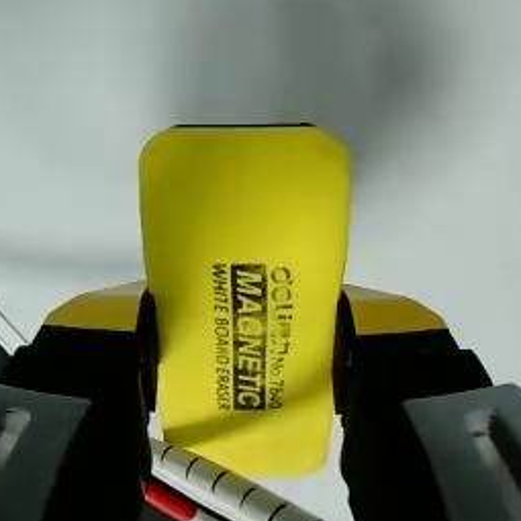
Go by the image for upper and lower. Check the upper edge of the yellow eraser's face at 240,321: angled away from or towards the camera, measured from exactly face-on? towards
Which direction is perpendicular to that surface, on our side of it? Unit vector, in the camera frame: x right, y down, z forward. x=0.04, y=0.33, z=-0.94
